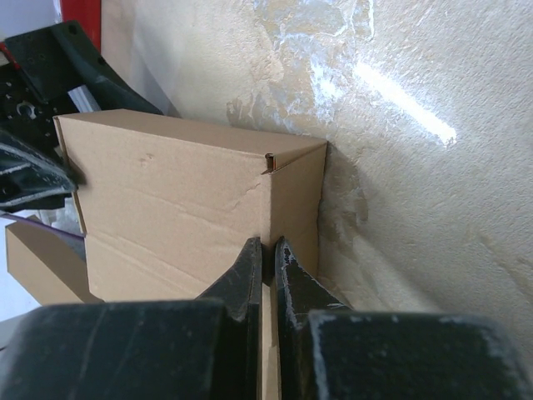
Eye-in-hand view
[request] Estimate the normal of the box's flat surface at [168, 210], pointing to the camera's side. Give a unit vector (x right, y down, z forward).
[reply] x=-0.59, y=0.28, z=-0.76
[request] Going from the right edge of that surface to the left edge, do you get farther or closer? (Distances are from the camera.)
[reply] Farther
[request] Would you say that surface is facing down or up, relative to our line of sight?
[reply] Down
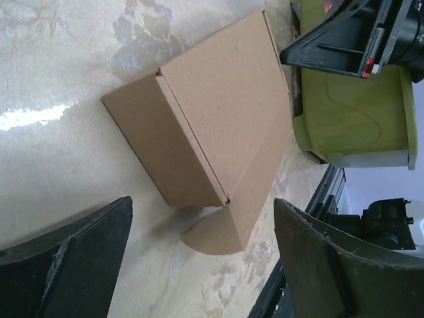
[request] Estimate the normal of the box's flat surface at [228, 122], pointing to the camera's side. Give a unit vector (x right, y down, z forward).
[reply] x=0.81, y=-0.09, z=-0.59
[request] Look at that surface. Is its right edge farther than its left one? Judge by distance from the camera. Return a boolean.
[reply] True
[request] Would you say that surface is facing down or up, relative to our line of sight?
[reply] Up
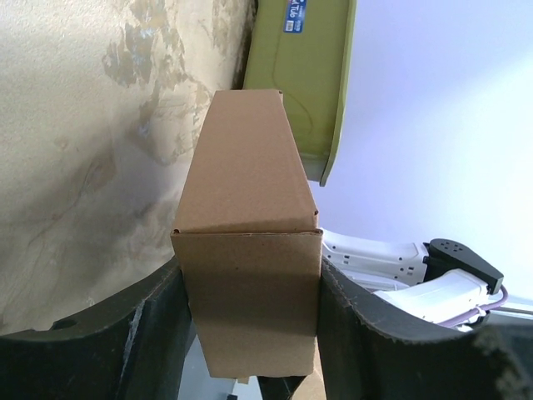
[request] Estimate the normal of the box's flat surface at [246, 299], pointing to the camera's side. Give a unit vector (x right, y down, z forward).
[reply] x=-0.04, y=0.55, z=-0.83
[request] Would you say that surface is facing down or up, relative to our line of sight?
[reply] Down
